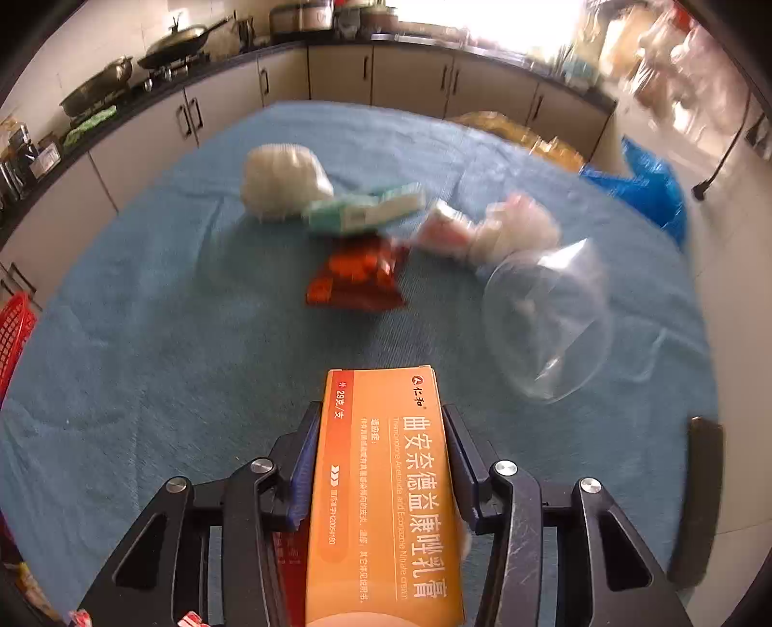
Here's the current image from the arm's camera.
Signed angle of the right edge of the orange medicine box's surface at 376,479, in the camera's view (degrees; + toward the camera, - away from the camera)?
1
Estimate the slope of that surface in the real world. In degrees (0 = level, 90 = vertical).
20°
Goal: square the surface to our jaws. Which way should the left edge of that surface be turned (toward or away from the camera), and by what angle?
turn it toward the camera by 1°
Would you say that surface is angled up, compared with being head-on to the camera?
yes
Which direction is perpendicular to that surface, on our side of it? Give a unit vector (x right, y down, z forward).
(0.00, -0.80, -0.61)
